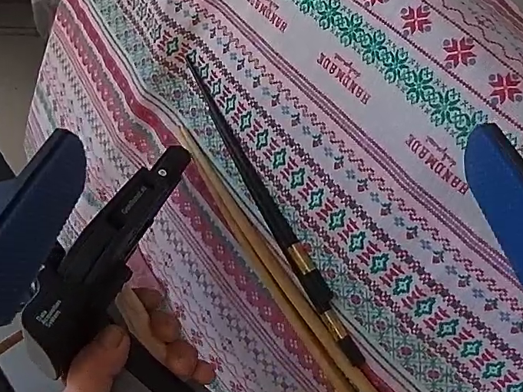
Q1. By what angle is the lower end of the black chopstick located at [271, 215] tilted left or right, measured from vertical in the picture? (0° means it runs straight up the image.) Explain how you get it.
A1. Ends: lower [363, 365]; upper [187, 56]
Result: 30 degrees right

